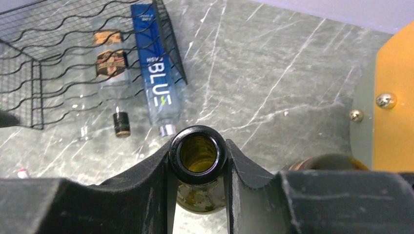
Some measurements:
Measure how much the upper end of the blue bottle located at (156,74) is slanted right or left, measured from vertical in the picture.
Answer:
12 degrees left
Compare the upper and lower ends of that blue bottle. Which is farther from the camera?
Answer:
Upper
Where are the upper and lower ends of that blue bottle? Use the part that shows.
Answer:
(140,4) and (169,135)
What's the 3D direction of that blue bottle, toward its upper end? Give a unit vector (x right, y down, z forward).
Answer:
x=-0.26, y=-0.92, z=0.29
